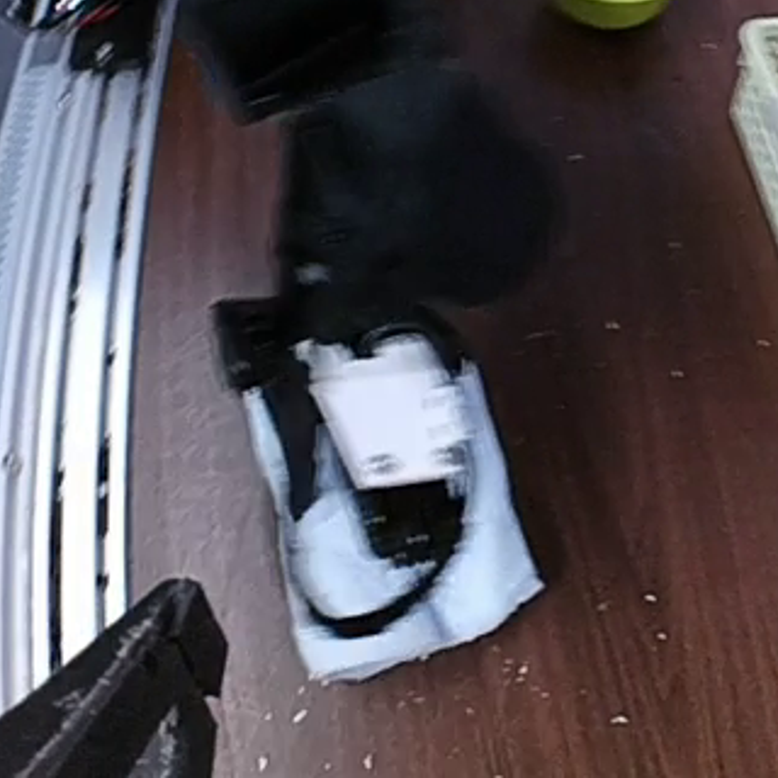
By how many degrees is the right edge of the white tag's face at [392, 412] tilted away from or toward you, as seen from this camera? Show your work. Normal (right, down, forward): x=0.03, y=-0.70, z=-0.71
Result: 2° away
